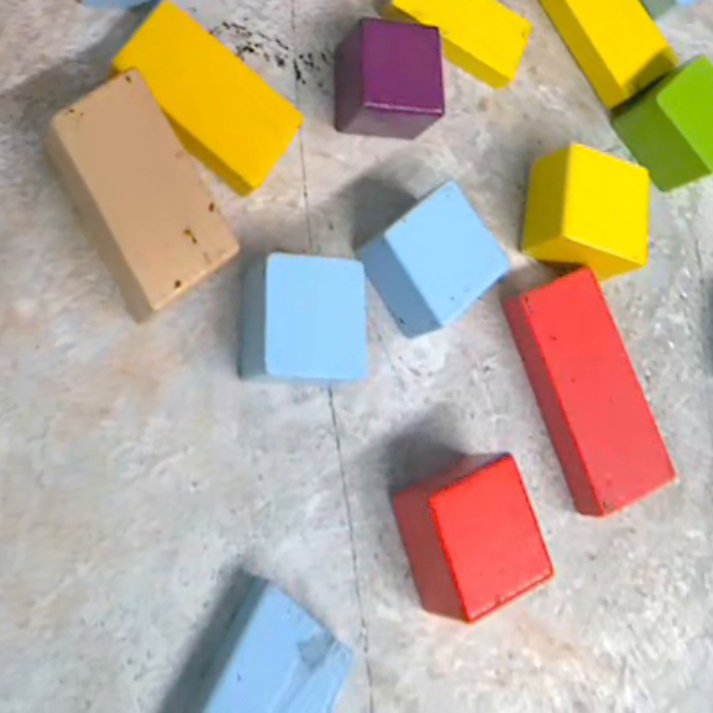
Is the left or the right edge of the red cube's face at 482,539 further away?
Right
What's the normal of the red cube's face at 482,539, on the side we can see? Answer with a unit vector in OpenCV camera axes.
x=0.32, y=-0.07, z=-0.95
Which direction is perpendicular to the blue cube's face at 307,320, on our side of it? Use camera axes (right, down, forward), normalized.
x=0.31, y=-0.08, z=-0.95
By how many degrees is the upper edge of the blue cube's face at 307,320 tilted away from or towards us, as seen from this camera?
6 deg away
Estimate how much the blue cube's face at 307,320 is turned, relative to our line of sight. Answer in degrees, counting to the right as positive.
16
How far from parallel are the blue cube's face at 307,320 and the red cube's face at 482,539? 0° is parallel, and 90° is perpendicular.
1 deg
